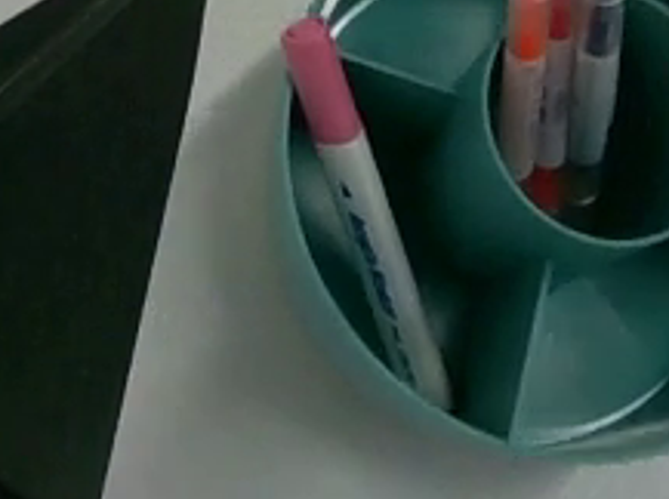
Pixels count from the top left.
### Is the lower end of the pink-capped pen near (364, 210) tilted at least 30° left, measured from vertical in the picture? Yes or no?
no

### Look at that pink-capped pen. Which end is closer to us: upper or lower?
upper

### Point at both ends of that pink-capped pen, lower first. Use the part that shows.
(436, 415) and (297, 20)

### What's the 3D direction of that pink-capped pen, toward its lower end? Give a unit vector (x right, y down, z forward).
[0.32, 0.81, 0.49]

